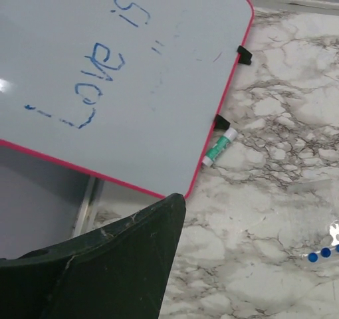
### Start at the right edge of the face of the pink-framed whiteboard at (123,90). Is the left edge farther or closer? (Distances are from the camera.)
closer

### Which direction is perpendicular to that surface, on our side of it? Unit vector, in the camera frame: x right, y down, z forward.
[0.46, -0.02, -0.89]

